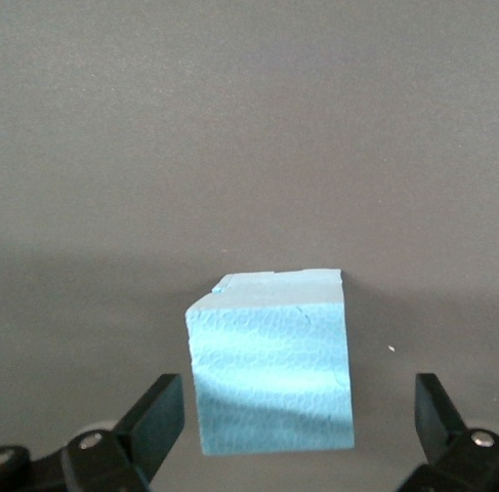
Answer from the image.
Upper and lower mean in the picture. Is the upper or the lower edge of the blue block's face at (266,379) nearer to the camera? upper
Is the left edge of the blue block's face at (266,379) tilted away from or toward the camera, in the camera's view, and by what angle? 7 degrees away
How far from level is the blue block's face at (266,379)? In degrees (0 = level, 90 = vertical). 2 degrees
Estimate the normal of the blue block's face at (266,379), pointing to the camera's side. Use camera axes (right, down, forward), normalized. x=-0.16, y=0.10, z=-0.98
